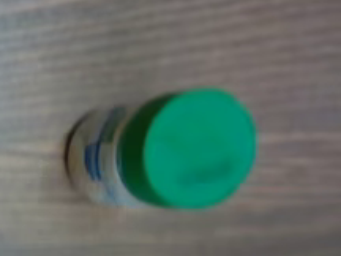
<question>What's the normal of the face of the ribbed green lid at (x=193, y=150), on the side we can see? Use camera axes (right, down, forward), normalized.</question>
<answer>(0.61, -0.04, -0.79)</answer>
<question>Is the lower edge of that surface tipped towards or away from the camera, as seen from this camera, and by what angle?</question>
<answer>0 degrees</answer>
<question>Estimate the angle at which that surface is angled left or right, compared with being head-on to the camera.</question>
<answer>Right by 39 degrees</answer>
